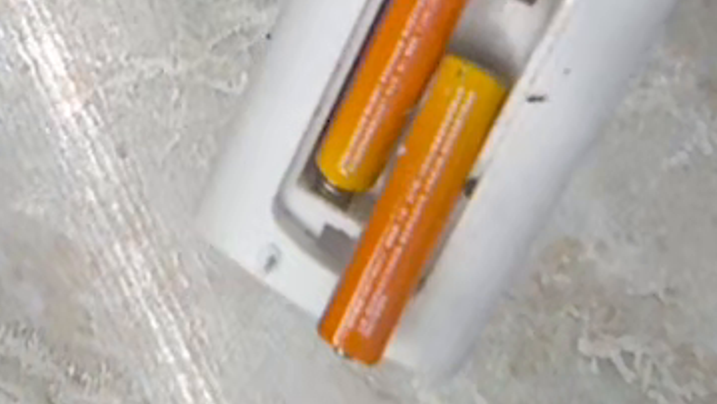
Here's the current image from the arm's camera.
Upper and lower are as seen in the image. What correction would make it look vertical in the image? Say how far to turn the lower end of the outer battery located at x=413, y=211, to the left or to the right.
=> Turn it to the right by 24°.
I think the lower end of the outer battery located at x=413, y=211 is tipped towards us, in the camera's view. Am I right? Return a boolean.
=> False
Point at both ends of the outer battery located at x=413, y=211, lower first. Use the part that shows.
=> x=348, y=358 and x=477, y=67
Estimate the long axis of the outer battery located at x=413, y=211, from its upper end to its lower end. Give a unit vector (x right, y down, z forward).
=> (-0.40, 0.85, 0.33)
